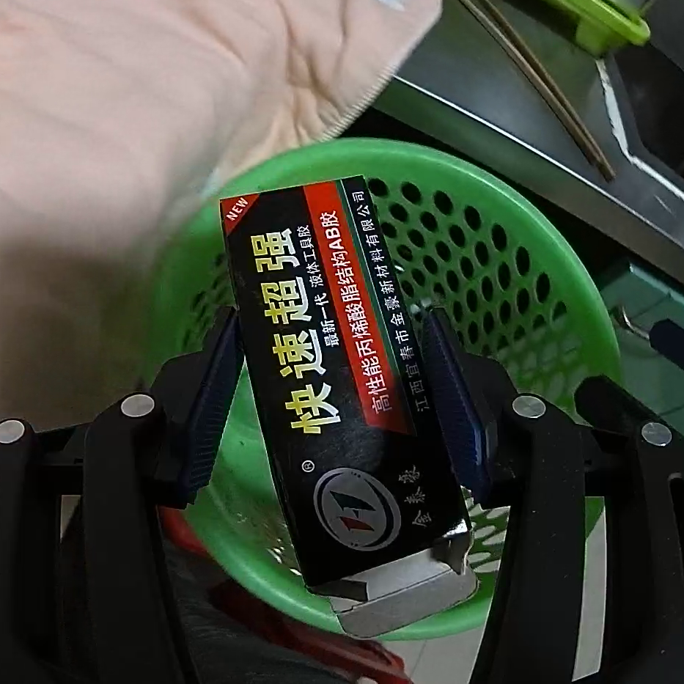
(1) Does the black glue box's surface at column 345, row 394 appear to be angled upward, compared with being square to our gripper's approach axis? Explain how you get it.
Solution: Normal (right, down, forward): [0.04, -0.20, -0.98]
Fingers: [-0.03, -0.54, 0.84]
Result: Yes
